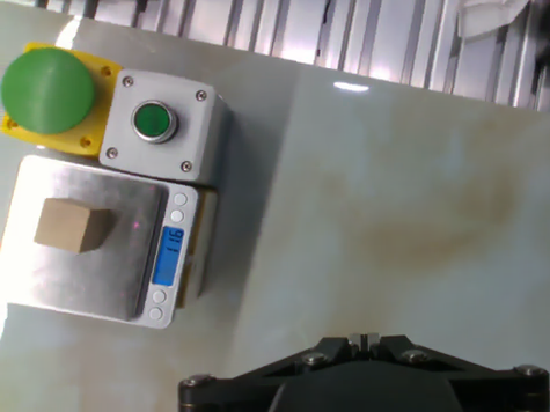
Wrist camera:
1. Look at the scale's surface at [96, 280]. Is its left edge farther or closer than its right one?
farther
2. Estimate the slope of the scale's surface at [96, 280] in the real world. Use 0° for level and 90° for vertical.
2°
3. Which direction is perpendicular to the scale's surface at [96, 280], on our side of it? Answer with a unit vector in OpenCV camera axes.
x=-0.09, y=-0.03, z=-1.00
